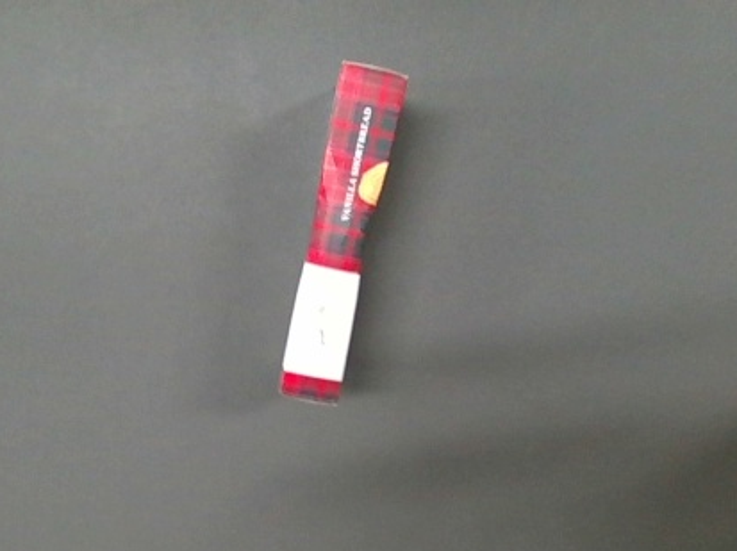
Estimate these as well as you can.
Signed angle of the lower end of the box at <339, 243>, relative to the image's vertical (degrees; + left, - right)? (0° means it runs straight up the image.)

12

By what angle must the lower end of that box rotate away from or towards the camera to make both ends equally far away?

turn it towards the camera by 3°

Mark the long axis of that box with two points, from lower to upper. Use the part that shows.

<307, 399> and <375, 67>

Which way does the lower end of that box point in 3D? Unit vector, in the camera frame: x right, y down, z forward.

[-0.21, 0.97, 0.09]

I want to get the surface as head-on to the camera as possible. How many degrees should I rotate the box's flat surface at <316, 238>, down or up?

turn it up by 3°

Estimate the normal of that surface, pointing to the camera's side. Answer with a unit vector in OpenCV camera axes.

[0.06, 0.10, -0.99]

